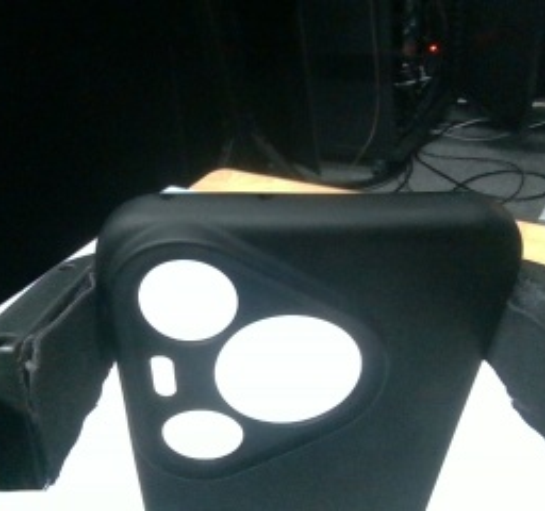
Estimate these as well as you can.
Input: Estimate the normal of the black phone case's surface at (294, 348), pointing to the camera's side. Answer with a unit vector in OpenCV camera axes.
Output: [0.05, 0.40, -0.92]
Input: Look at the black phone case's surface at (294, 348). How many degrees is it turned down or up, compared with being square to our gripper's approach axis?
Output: 5° down.
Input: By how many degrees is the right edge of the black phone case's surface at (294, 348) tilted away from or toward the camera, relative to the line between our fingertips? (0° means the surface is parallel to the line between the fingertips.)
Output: 1° away.
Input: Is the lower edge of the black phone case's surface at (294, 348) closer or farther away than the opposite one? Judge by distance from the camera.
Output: Farther away.
